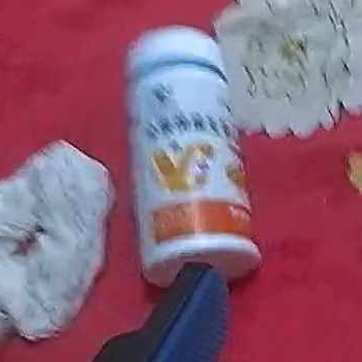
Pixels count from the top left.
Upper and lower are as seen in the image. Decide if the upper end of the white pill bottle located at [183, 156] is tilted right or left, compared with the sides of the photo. Left
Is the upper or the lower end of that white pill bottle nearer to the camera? The lower end
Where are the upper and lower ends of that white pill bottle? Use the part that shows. [165, 27] and [209, 283]
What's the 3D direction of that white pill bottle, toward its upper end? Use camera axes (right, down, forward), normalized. x=-0.15, y=-0.88, z=0.46
